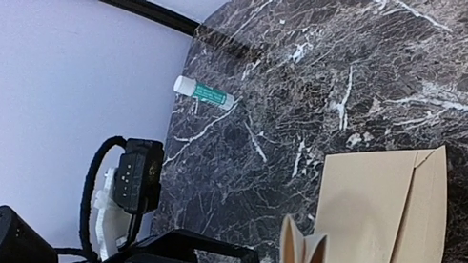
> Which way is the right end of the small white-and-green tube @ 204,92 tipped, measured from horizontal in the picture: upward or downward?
Down
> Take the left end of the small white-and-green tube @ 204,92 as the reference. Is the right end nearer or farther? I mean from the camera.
Farther
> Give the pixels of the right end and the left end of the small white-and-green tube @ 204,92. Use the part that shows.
233,104 and 175,82
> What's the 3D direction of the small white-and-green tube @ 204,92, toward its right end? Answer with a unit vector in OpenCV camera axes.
(0.84, 0.30, 0.46)
